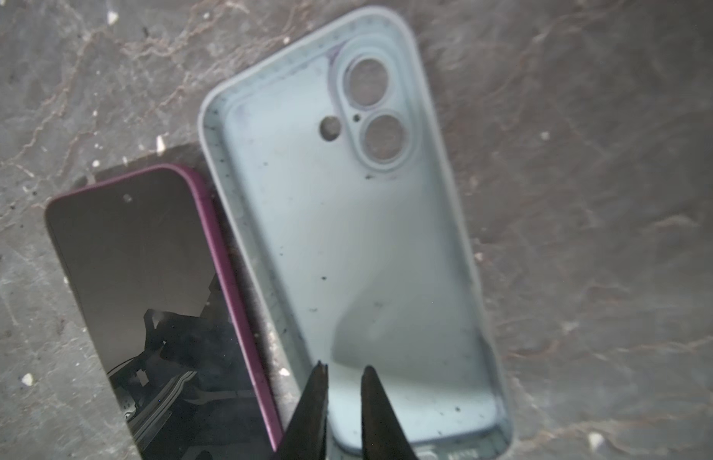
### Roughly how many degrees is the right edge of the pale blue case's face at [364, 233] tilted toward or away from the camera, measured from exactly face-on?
4 degrees toward

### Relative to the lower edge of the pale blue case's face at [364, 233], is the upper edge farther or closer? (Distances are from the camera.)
closer

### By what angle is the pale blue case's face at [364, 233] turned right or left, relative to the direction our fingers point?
9 degrees left

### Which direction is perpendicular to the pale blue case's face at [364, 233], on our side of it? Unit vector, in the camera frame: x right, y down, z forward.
[-0.09, 0.19, -0.98]

